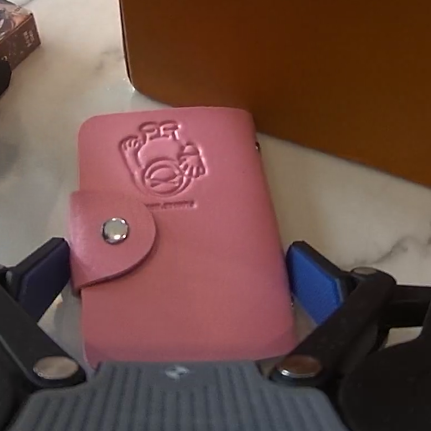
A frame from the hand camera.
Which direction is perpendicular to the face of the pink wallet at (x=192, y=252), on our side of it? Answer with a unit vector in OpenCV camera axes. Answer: x=0.09, y=-0.42, z=-0.90
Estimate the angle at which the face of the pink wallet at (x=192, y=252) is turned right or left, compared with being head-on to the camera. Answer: Right by 3°
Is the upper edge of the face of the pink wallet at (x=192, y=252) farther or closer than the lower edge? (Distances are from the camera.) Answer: Farther
